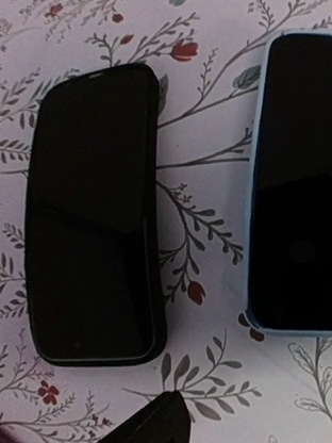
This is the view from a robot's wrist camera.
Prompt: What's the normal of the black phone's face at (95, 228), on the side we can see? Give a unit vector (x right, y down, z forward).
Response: [-0.33, -0.19, -0.92]

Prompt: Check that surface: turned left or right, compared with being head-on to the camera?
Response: Left.

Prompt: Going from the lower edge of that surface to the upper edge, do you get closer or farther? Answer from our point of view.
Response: Farther.

